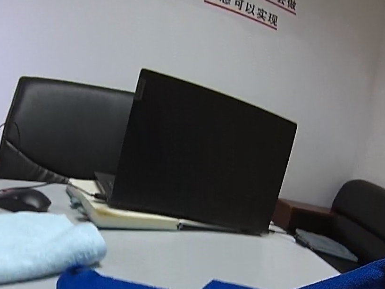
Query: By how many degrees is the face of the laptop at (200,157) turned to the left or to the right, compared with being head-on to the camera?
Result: Right by 25°
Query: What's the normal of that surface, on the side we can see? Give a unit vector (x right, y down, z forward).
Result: (0.39, 0.12, -0.91)
